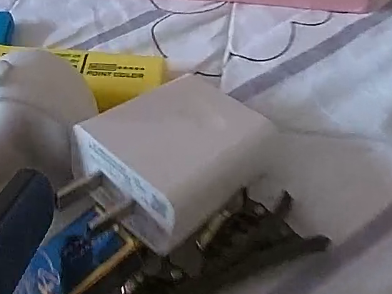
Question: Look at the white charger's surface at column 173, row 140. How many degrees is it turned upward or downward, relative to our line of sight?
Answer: 41 degrees up

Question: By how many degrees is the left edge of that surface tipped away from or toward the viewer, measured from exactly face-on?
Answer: 0 degrees

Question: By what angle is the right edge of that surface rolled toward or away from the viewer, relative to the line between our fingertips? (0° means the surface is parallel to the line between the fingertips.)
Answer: 5 degrees away

